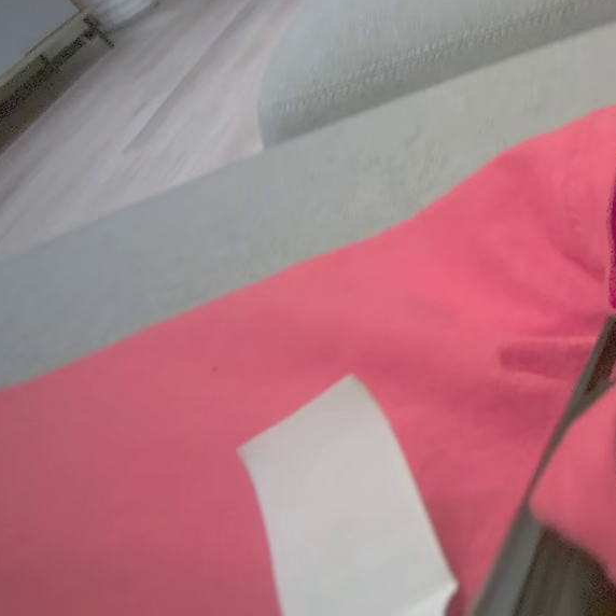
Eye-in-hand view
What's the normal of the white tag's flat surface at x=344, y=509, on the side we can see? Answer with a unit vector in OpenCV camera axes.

[-0.64, -0.55, -0.53]

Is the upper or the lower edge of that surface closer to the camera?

The lower edge.

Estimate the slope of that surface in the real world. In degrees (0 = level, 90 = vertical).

1 degree.

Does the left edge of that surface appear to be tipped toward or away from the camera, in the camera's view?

Away from the camera.

